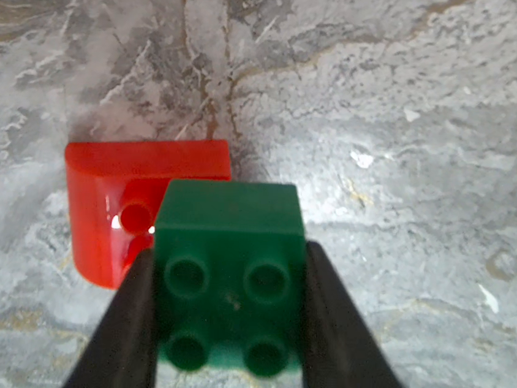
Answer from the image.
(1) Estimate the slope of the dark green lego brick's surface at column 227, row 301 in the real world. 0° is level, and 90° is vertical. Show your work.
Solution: Normal (right, down, forward): x=0.01, y=0.41, z=-0.91
Up: x=0.11, y=0.54, z=-0.83
Result: 10°.
